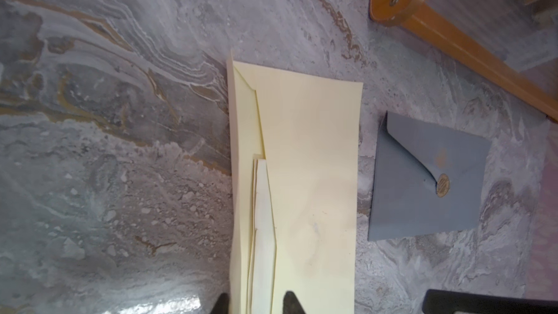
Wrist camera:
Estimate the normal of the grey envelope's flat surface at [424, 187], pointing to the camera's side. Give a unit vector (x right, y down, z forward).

[0.51, 0.03, -0.86]

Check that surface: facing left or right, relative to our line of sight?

Right

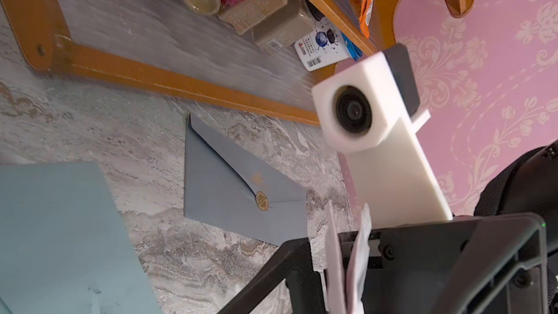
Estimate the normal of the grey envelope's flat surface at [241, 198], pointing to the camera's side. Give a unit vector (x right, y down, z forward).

[0.78, -0.32, -0.55]

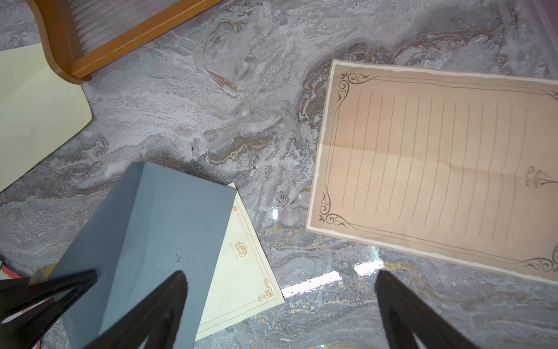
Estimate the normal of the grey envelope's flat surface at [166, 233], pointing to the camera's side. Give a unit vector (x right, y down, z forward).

[-0.11, 0.00, -0.99]

